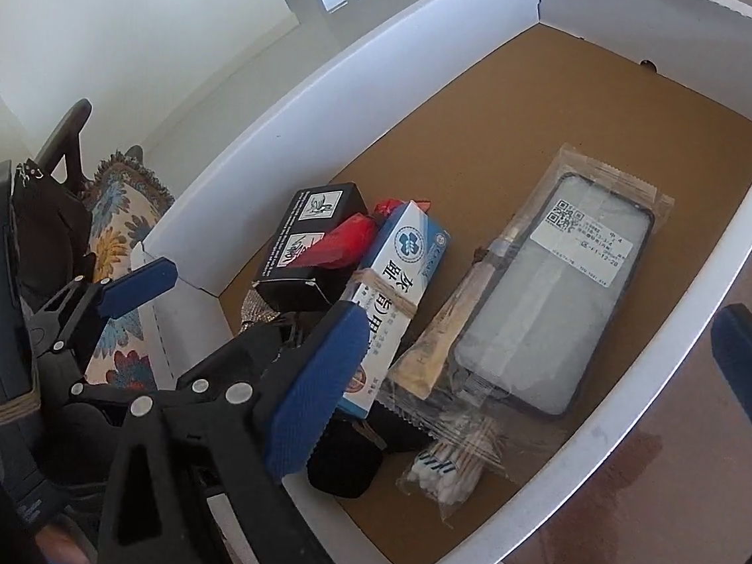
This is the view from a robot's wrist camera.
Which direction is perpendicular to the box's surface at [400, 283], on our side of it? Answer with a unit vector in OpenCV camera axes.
(0.50, -0.13, -0.86)

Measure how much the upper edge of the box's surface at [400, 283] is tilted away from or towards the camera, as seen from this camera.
9 deg away from the camera

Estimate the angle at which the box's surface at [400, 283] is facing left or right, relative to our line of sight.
34 deg right

